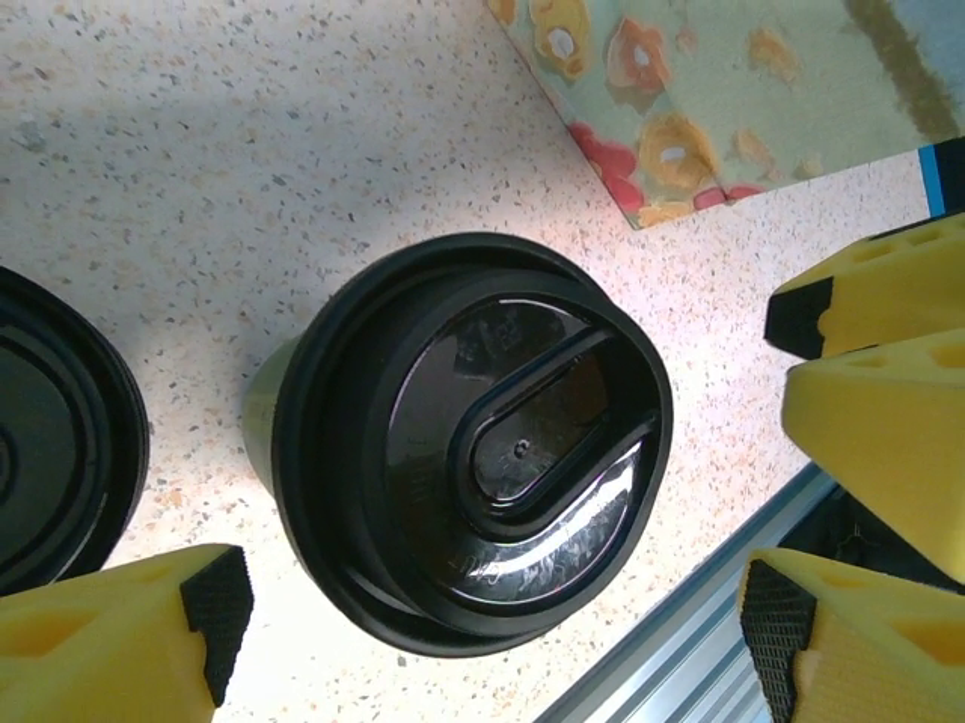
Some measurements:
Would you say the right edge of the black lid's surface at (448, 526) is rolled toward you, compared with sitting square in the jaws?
No.
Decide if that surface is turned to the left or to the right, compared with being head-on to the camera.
Right.
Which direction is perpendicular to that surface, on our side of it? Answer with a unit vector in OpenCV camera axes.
[0.53, -0.06, -0.84]
